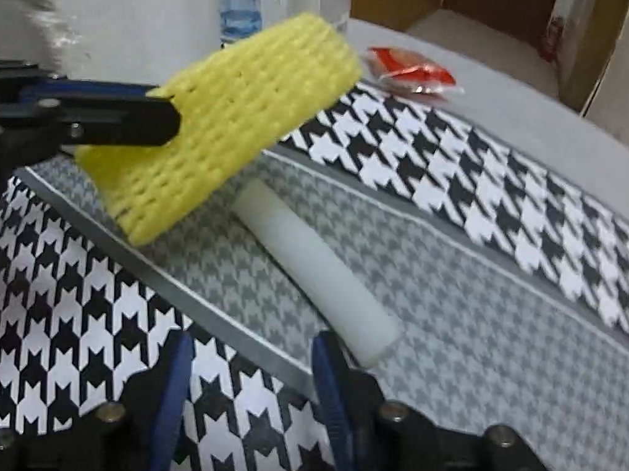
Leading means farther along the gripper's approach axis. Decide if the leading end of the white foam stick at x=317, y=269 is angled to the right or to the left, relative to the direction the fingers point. to the left
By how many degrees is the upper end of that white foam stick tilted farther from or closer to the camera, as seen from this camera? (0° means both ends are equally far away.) 22 degrees farther from the camera
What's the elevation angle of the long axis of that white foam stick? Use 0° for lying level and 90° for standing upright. 2 degrees
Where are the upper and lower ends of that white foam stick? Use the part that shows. x=244, y=186 and x=388, y=353
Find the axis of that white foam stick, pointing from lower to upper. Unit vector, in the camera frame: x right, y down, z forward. [-0.62, -0.67, 0.41]
